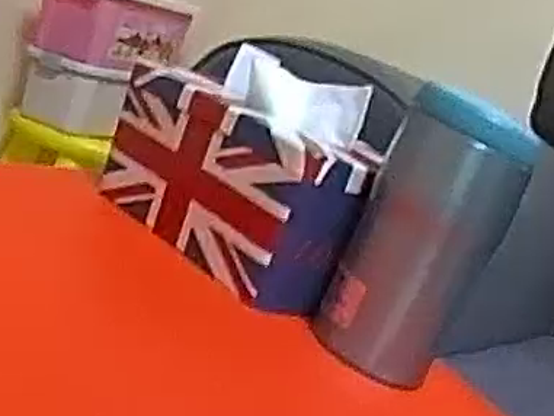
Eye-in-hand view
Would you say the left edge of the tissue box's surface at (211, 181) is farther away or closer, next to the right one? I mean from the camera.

farther away

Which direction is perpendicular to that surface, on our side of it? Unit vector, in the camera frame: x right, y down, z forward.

(-0.71, -0.10, -0.70)

